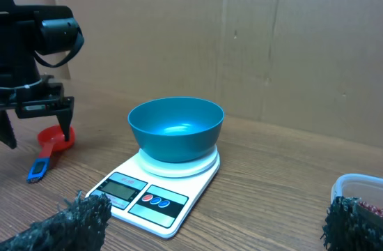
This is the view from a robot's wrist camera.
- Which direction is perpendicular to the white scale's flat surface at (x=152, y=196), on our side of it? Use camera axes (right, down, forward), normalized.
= x=-0.05, y=-0.85, z=-0.52
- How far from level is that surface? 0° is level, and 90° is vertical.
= 6°
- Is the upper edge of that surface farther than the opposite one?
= yes
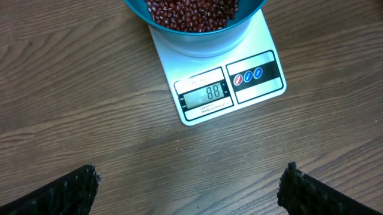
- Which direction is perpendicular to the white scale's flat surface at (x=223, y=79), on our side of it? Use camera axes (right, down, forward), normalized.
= x=0.03, y=0.04, z=-1.00
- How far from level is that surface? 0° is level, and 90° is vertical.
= 6°
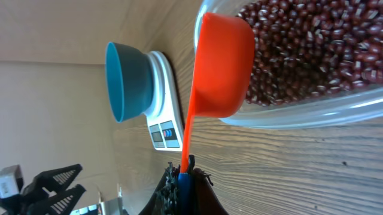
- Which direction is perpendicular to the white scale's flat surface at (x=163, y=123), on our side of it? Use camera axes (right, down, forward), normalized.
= x=-0.82, y=0.19, z=-0.54
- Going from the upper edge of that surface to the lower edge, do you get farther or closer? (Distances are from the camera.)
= farther
